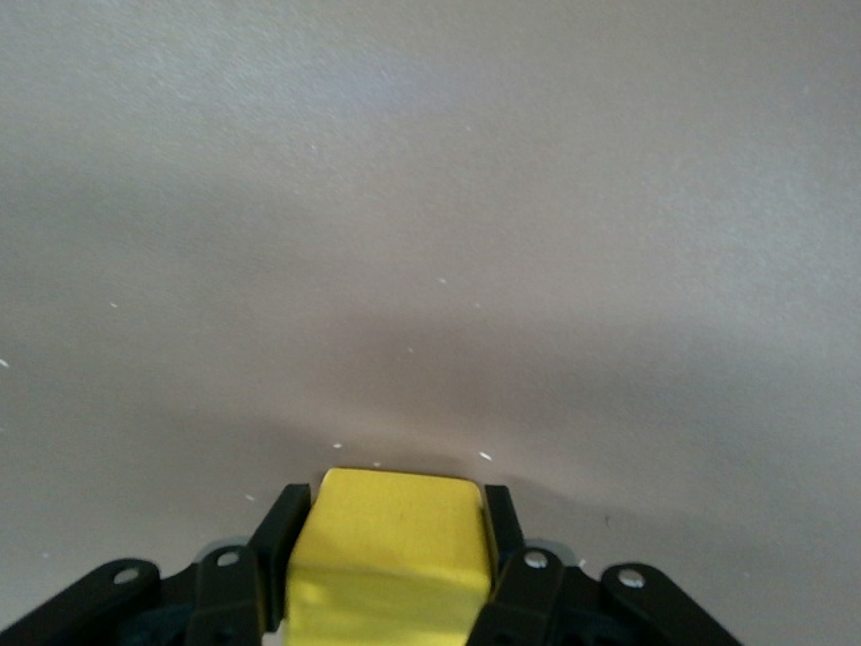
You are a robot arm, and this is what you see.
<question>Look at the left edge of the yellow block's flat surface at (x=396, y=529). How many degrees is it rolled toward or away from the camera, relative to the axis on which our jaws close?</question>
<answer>8 degrees toward</answer>
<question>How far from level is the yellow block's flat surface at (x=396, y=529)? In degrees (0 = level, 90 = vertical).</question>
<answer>89 degrees</answer>
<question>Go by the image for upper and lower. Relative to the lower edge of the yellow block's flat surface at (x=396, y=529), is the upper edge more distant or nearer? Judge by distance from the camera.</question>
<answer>more distant</answer>
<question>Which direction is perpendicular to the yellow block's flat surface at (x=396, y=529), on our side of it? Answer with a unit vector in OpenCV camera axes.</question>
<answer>[0.12, -0.97, -0.21]</answer>
